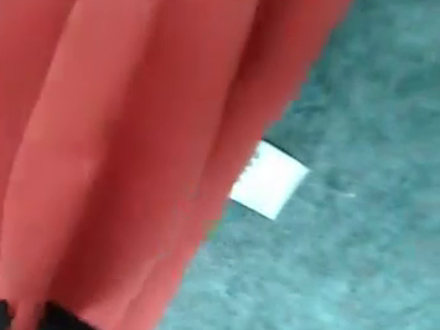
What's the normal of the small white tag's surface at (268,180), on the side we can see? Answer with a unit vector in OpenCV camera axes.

x=0.17, y=0.24, z=-0.96

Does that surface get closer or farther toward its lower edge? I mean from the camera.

Farther

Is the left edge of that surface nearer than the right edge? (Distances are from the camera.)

Yes

